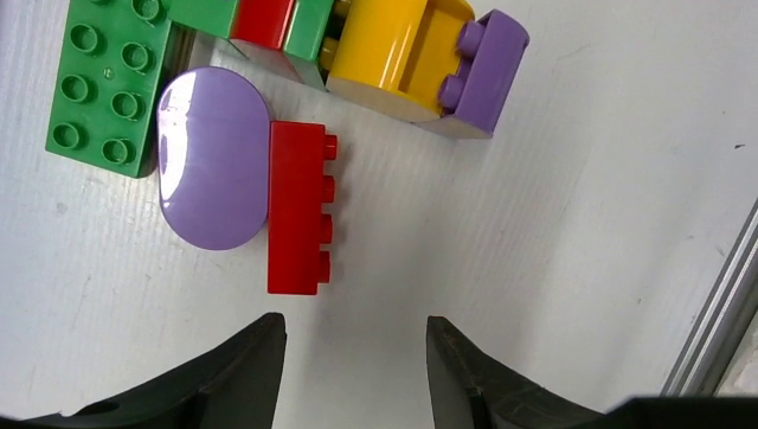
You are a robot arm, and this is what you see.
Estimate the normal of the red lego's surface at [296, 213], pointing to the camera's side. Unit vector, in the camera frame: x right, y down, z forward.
(0.15, 0.17, -0.97)

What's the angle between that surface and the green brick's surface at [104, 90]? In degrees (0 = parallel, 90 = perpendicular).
2 deg

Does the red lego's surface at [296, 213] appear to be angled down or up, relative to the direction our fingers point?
Up

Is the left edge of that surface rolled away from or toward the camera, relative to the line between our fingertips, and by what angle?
8 deg toward the camera

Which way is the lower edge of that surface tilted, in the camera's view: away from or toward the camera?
Away from the camera

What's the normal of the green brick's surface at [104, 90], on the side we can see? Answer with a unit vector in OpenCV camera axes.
(0.12, 0.15, -0.98)

